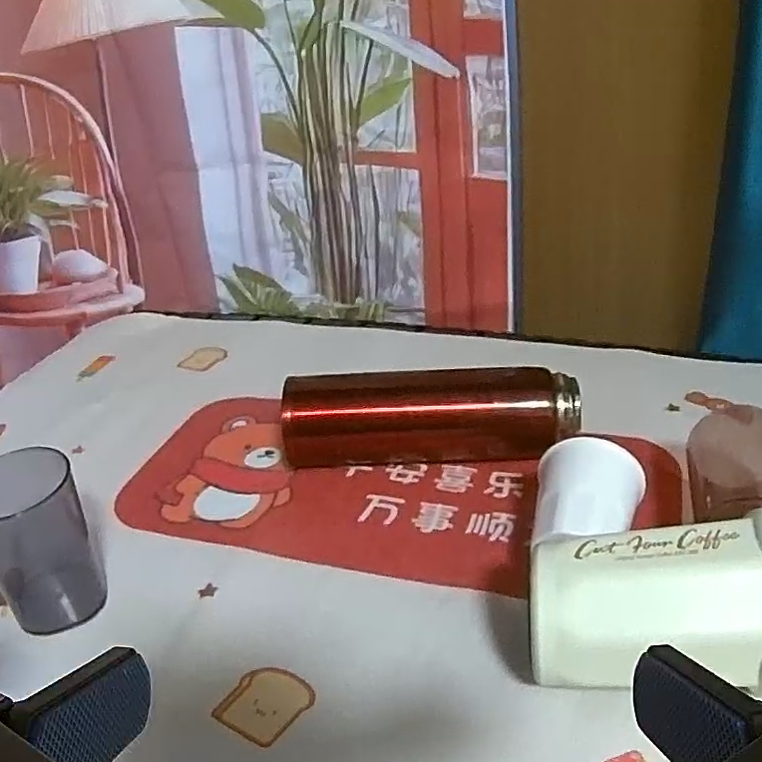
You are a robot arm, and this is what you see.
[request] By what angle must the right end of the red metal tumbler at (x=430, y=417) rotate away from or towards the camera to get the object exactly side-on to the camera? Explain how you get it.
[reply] Ends: right (x=580, y=407); left (x=281, y=428)
Axis, left to right (right, down, forward): [0.99, -0.08, -0.07]
Result: 0°
